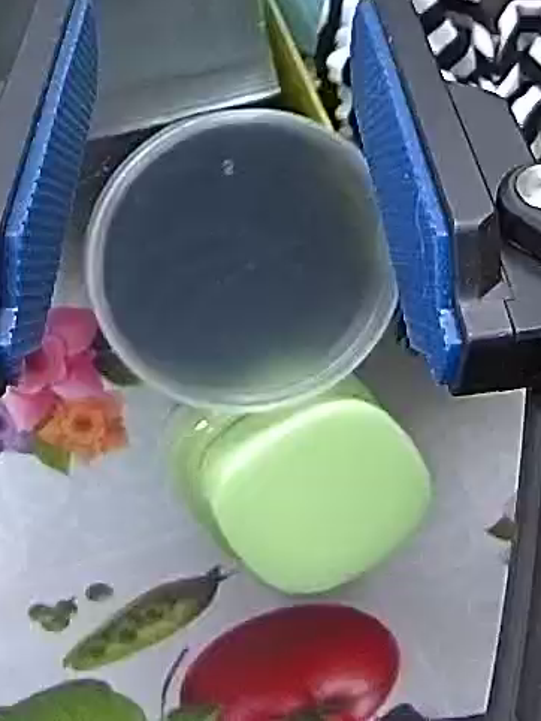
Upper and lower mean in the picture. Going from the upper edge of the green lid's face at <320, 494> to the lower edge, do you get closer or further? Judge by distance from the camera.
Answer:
Further.
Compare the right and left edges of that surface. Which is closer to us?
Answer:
The left edge.
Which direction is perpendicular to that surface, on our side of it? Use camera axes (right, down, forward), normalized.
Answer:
[0.27, 0.21, -0.94]
